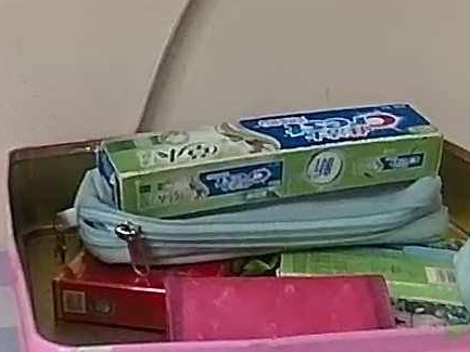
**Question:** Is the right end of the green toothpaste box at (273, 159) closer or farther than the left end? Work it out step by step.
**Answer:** Ends: right (442, 137); left (103, 188)
Axis, left to right (right, down, forward): [0.93, -0.17, 0.33]
Result: farther

